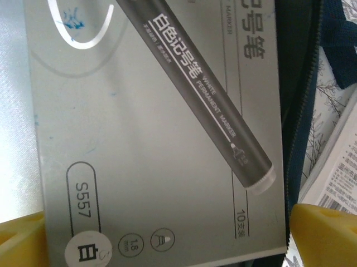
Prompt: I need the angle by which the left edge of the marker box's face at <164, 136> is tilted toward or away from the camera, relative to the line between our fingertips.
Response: Toward the camera by 12 degrees

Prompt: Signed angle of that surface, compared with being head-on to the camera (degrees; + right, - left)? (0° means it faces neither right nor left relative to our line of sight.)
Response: 8

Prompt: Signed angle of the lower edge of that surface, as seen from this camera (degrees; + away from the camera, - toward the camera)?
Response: 4

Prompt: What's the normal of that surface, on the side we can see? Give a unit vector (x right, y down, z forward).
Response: x=0.20, y=0.06, z=-0.98

